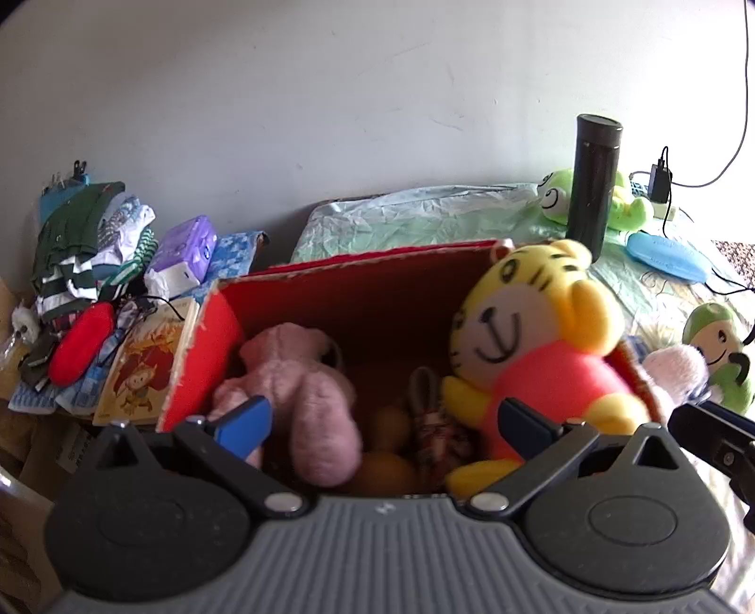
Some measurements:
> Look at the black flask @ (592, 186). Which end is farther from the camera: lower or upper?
The lower end.
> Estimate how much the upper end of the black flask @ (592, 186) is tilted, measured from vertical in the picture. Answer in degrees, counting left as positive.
-7
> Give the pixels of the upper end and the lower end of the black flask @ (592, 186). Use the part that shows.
(599, 116) and (581, 257)
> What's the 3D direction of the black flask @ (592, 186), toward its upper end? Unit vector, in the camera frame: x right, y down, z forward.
(-0.16, -0.74, -0.65)
